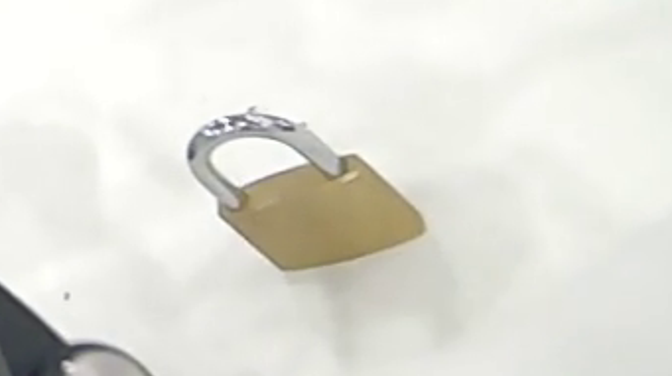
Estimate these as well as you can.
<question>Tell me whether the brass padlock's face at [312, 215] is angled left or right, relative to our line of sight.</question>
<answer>Left</answer>
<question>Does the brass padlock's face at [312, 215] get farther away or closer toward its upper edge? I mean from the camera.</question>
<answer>Closer</answer>
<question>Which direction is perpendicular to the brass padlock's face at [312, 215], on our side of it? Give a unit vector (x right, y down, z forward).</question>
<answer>[-0.13, 0.52, -0.84]</answer>
